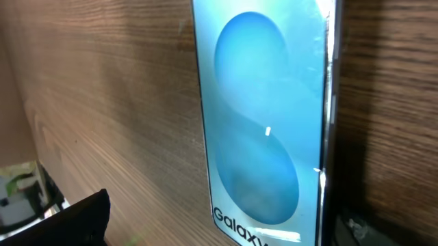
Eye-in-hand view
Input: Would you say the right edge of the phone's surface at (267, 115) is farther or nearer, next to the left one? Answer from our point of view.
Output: nearer
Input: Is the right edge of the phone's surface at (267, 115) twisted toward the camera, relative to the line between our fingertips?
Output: yes
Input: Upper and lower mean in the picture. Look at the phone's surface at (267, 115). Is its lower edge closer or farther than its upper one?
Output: farther
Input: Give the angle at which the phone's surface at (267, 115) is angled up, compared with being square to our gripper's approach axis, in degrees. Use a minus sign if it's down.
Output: 4
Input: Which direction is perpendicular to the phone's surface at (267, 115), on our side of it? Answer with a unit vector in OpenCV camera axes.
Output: x=-0.68, y=0.26, z=-0.69
